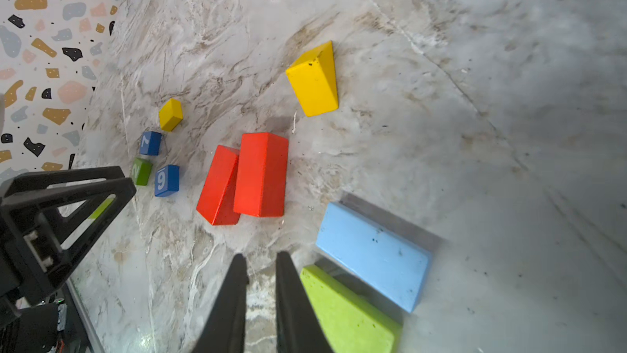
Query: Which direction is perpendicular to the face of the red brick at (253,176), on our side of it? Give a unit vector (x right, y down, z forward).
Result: x=-0.50, y=-0.09, z=-0.86
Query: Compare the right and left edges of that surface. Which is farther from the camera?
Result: left
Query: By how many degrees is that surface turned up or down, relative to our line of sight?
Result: 8° up
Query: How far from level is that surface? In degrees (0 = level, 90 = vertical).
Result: 0°
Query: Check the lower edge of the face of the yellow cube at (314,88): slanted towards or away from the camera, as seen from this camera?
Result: away
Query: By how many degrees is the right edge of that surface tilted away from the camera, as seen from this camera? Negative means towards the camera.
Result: -21
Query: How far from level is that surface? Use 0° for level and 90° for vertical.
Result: 45°
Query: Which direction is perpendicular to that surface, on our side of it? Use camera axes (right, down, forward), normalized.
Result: x=-0.34, y=0.65, z=-0.68
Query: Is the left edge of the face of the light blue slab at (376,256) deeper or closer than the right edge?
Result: deeper
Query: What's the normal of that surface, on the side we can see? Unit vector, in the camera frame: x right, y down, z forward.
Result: x=-0.51, y=-0.08, z=-0.86
